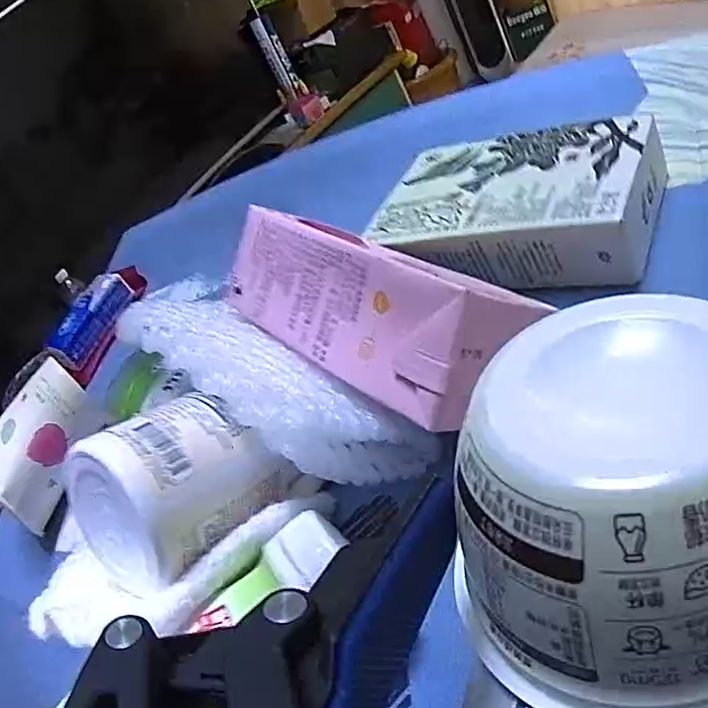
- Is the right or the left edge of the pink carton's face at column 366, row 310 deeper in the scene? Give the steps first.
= Normal (right, down, forward): [-0.73, -0.10, -0.68]
Result: left
